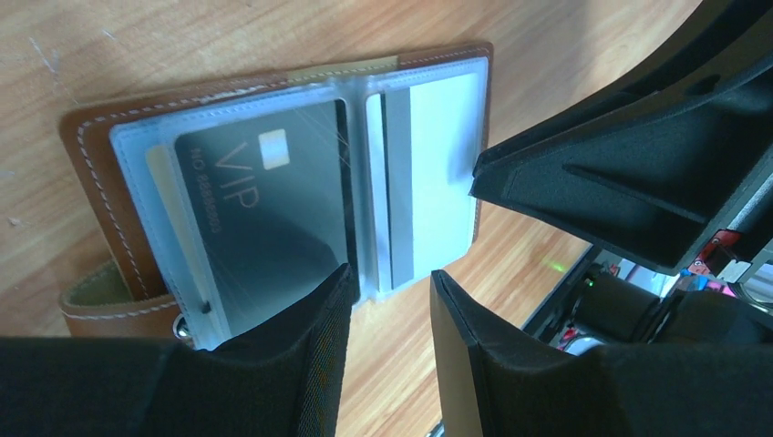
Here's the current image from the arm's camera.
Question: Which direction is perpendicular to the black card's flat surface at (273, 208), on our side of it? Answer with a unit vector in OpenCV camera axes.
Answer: x=0.66, y=0.36, z=-0.66

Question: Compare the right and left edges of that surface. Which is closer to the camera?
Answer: left

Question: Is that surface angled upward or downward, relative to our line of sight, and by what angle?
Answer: 23 deg down

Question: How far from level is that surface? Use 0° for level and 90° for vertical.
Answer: 2 deg

